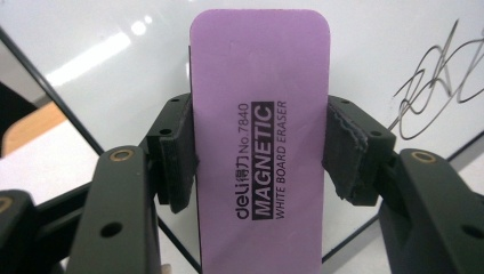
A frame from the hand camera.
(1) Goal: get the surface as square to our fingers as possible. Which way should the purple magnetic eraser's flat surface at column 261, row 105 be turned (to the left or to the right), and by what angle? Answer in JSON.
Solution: {"turn": "left", "degrees": 6}
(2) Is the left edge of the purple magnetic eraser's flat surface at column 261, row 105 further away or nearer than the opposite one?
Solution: nearer
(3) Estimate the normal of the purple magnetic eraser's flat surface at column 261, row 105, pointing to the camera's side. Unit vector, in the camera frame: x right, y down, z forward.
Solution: [0.10, 0.20, -0.97]
